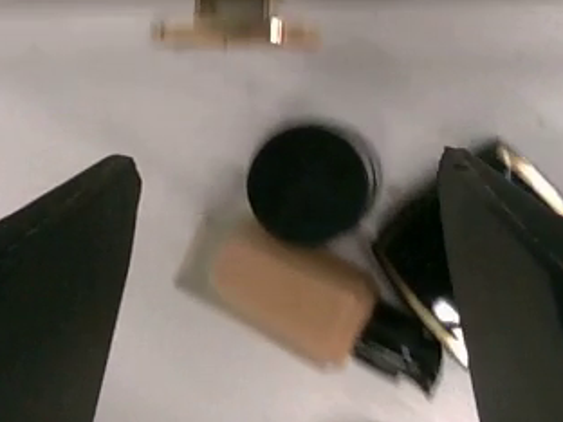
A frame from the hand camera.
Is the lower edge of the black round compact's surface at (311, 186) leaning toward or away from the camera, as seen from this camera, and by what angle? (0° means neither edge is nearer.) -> Away from the camera by 7°
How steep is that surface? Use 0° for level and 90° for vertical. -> 2°
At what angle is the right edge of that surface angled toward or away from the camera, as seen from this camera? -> Toward the camera by 12°
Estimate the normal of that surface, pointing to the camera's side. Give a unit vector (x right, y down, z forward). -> (-0.24, 0.15, -0.96)
